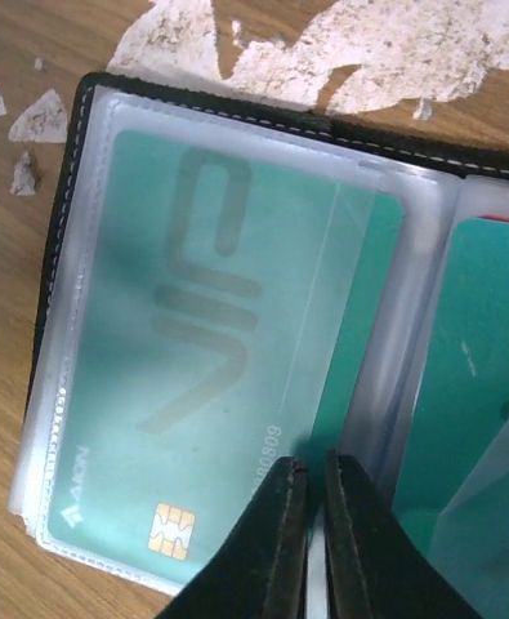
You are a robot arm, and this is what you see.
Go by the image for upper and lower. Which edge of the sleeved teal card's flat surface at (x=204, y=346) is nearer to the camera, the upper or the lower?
upper
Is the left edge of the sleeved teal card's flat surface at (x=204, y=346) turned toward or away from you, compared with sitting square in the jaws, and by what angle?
away by 11°
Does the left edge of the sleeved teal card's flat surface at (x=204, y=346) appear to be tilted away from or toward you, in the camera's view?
away
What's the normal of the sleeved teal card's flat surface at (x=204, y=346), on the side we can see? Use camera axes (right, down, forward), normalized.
x=-0.31, y=0.14, z=-0.94
